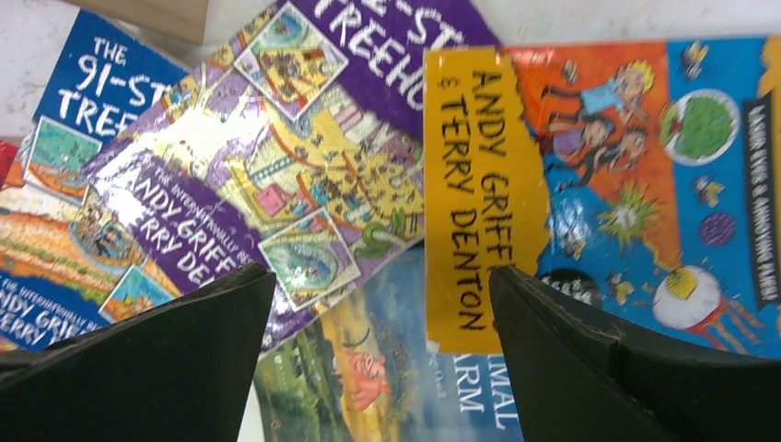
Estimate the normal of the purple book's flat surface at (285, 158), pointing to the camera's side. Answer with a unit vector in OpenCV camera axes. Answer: [0.00, 0.13, -0.99]
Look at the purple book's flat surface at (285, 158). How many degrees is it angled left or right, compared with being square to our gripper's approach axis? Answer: 1 degree left
